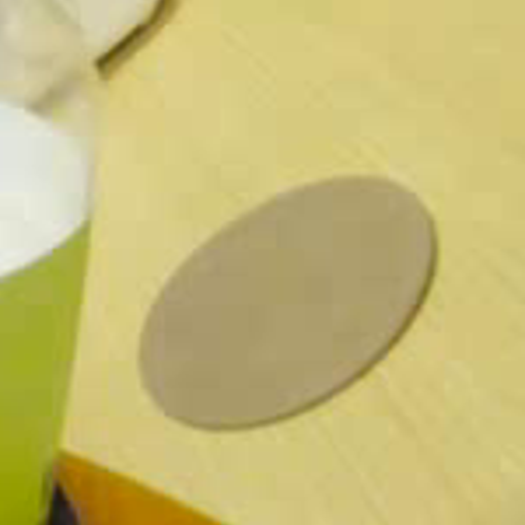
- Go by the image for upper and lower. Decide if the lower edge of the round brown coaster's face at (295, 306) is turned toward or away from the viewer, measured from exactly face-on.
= toward
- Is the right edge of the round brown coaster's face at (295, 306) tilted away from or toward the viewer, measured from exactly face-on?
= toward
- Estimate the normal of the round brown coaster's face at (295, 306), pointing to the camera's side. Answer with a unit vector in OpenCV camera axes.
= [-0.50, -0.63, -0.59]
